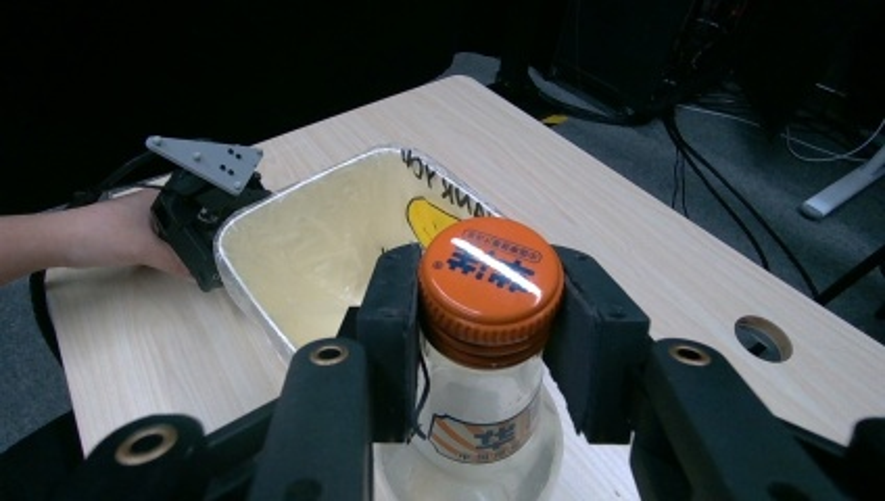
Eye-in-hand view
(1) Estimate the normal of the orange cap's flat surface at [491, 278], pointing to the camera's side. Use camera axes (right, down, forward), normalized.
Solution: (0.02, -0.72, -0.70)
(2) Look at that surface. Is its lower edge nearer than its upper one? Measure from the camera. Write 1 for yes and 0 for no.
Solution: 1
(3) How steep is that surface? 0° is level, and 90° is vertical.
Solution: 5°.
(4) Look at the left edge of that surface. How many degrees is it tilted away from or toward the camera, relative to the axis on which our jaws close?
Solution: 0°.
